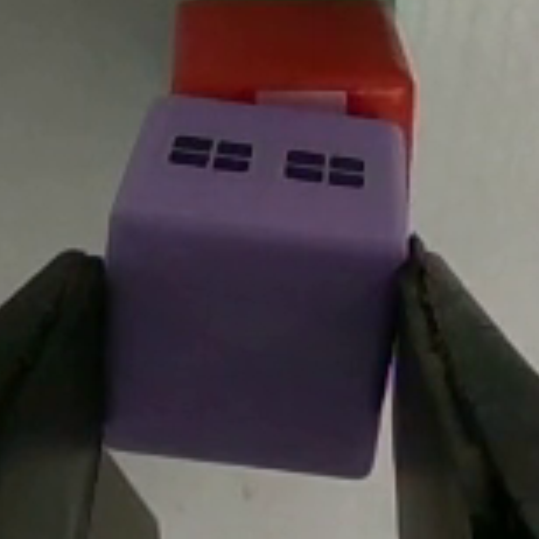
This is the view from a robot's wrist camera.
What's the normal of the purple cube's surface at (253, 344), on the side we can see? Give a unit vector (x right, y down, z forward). x=-0.03, y=0.51, z=-0.86
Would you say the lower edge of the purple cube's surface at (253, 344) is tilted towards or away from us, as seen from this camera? Away
